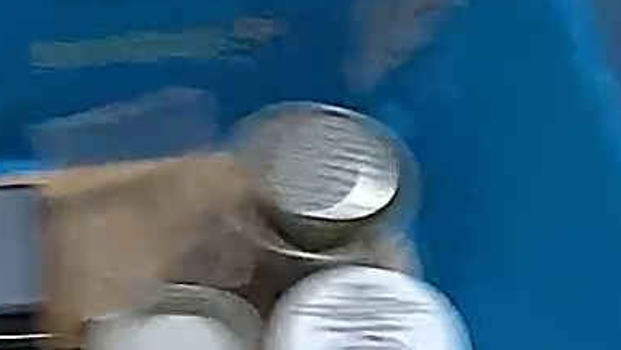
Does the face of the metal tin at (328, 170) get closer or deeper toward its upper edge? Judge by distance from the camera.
Deeper
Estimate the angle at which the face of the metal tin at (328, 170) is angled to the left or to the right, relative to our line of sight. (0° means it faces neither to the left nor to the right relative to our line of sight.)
Right by 6°
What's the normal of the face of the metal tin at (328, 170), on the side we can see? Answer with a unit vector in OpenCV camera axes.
[0.07, -0.51, -0.86]
